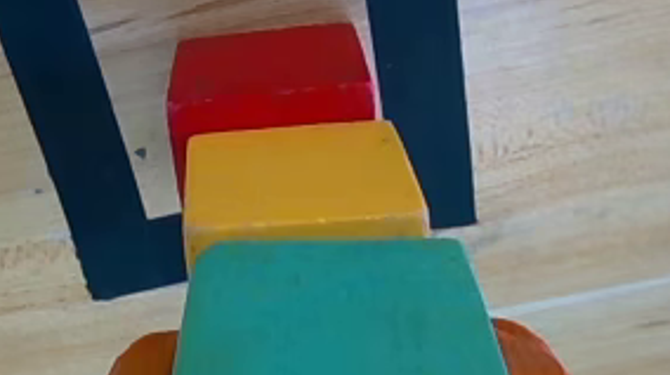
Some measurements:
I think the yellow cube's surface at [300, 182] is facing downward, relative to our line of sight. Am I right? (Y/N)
N
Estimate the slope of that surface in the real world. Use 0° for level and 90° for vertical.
87 degrees.
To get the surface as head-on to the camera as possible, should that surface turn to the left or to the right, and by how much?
Turn it 4 degrees right.
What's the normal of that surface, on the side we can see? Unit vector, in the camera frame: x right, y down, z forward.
[-0.02, -0.88, -0.48]
